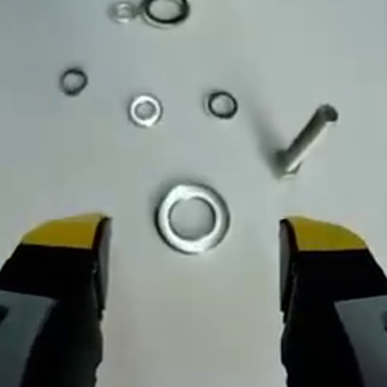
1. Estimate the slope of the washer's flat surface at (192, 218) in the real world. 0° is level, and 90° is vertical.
1°
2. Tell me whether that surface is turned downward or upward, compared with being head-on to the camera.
up
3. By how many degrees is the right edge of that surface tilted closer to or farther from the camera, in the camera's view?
4° farther
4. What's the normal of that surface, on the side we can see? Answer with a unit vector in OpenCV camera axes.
(0.08, -0.25, -0.97)
